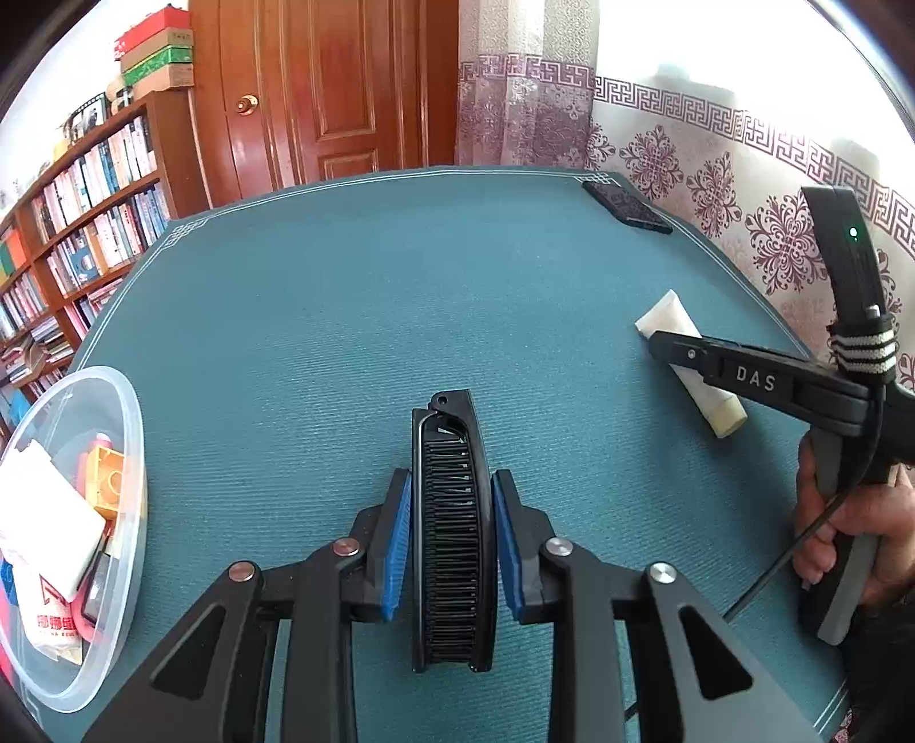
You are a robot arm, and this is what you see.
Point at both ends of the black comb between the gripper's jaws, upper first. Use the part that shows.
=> <443, 390> and <458, 673>
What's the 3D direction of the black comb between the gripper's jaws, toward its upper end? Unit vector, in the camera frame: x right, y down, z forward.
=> x=-0.06, y=-0.81, z=0.58
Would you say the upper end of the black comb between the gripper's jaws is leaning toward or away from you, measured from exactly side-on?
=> Away.
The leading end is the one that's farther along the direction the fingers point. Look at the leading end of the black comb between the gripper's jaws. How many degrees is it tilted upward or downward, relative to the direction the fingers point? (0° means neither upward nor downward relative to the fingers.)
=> Up by 42°.
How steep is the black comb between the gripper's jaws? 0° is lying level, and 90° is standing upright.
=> 7°.
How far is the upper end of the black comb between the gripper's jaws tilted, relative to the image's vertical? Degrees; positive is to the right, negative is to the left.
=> -3
